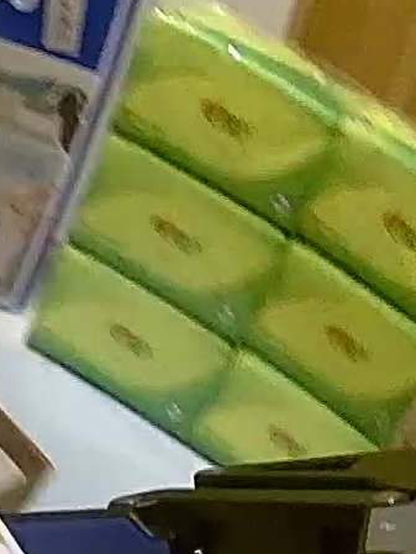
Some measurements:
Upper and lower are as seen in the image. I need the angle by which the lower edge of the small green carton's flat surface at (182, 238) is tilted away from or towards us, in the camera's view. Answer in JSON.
{"direction": "away", "degrees": 21}

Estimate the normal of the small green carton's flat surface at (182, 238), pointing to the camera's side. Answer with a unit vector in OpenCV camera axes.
x=-0.08, y=0.38, z=-0.92

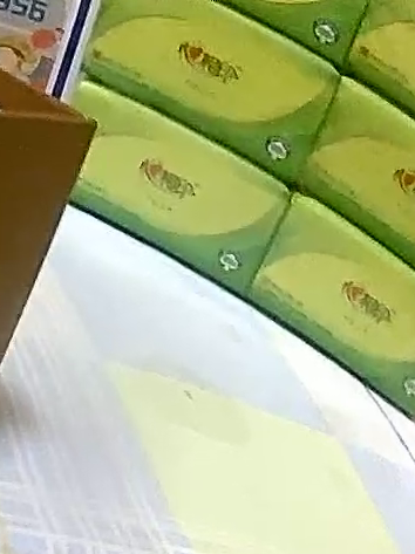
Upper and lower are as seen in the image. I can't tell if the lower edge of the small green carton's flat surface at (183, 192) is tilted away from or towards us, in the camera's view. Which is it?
Away.

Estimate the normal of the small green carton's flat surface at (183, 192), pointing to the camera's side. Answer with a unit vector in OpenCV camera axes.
x=-0.09, y=0.32, z=-0.94

